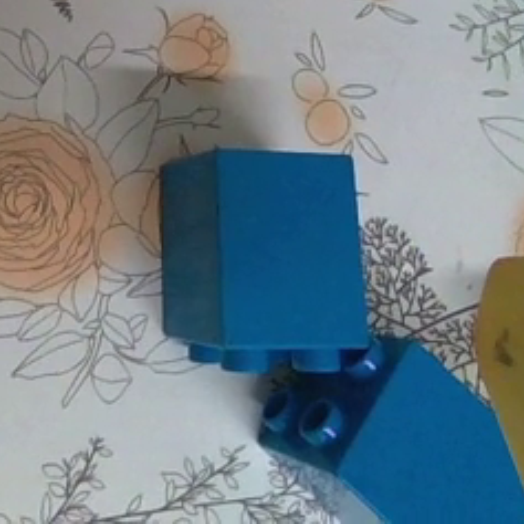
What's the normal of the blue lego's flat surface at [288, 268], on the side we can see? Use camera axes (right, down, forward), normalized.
[0.44, -0.02, -0.90]
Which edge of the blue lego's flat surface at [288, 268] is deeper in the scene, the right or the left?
the right edge
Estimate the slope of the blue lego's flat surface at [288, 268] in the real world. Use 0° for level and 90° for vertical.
1 degree
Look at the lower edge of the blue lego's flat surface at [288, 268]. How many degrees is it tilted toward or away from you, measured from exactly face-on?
toward me by 1 degree
